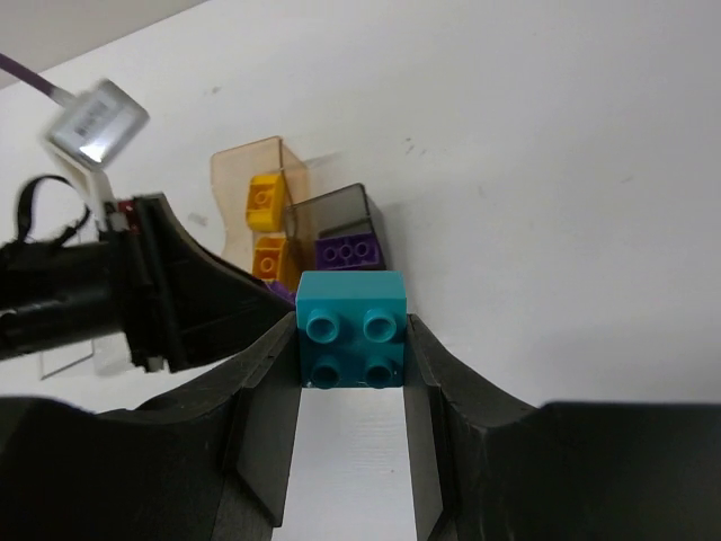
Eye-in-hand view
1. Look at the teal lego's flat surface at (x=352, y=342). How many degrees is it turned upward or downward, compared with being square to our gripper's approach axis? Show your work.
Normal (right, down, forward): (0.01, 0.30, -0.95)
Fingers: (0.02, -0.77, 0.64)
Result: upward by 33°
